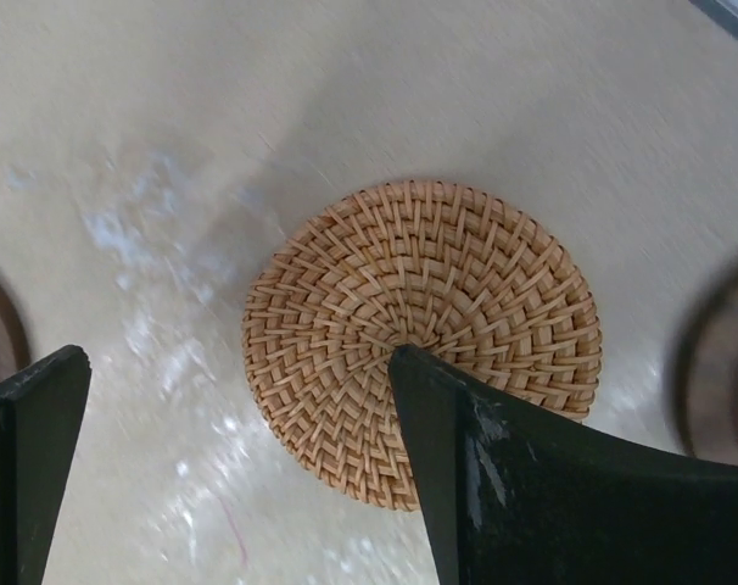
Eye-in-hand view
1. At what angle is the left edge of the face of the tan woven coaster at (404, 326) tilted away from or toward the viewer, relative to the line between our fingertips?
18° away from the viewer
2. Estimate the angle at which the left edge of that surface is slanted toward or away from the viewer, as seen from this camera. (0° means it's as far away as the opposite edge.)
2° away from the viewer
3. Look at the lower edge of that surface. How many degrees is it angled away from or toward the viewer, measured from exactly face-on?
12° away from the viewer
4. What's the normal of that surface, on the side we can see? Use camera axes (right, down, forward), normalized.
[-0.10, 0.15, -0.98]
